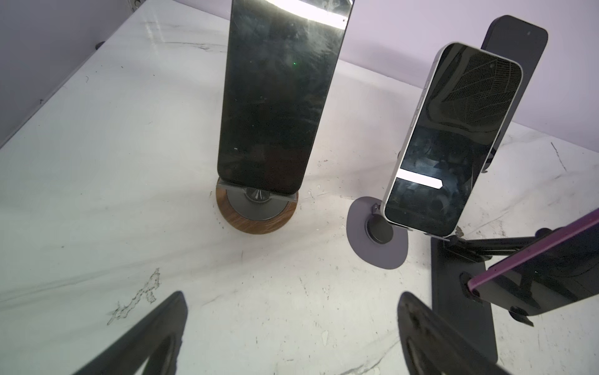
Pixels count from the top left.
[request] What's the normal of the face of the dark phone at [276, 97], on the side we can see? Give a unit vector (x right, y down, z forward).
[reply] x=0.07, y=0.49, z=-0.87
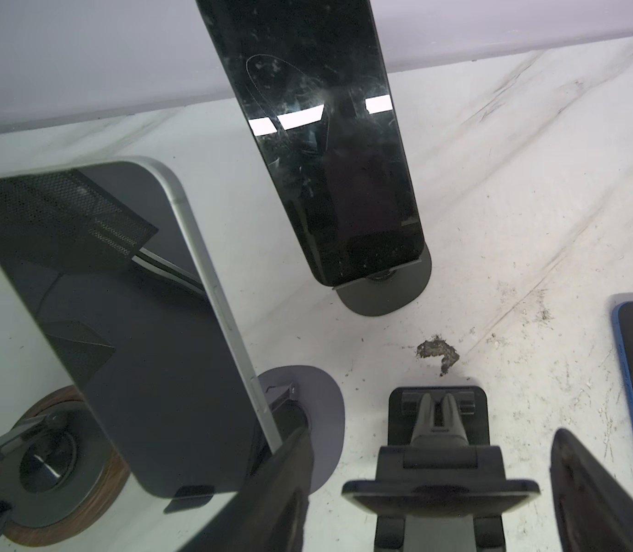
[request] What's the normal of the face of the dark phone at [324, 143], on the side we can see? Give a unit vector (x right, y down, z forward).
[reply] x=-0.09, y=0.44, z=-0.90
